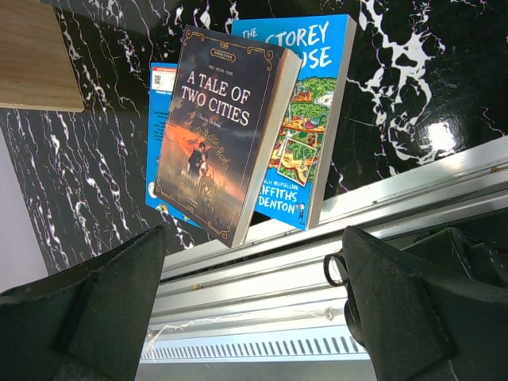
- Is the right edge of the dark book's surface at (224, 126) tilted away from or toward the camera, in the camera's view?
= Toward the camera
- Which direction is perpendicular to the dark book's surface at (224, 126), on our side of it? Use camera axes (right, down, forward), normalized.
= [-0.62, 0.13, -0.77]
